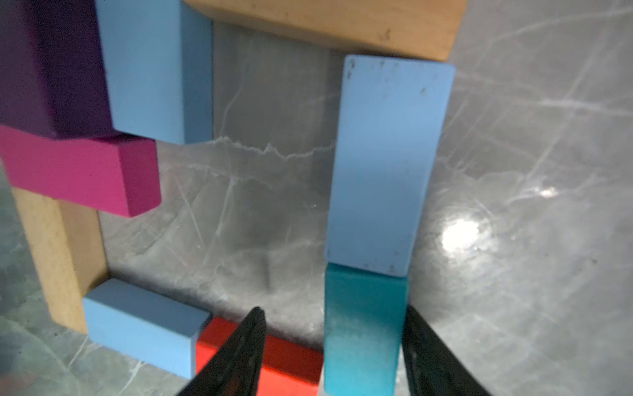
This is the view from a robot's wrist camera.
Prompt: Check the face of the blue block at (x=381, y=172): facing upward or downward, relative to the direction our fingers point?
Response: upward

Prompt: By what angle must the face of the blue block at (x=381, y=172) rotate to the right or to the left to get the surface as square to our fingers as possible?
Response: turn it 12° to the right

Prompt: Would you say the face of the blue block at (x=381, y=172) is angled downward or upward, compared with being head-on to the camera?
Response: downward

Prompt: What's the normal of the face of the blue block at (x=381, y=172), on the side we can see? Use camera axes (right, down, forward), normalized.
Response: (-0.22, 0.30, -0.93)

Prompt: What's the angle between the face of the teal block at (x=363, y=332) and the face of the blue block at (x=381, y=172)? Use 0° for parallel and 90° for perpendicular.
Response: 2°

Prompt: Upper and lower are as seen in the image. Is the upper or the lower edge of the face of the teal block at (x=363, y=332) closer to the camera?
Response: the upper edge

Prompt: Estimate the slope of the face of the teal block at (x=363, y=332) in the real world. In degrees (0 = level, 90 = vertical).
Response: 1°

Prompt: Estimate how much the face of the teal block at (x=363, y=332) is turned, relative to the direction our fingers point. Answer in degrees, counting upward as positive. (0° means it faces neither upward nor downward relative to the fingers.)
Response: 8

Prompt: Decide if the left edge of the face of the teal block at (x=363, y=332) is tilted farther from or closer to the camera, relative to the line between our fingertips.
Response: farther from the camera

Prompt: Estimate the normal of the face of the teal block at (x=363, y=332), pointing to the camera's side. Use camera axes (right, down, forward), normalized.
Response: (-0.19, 0.31, -0.93)

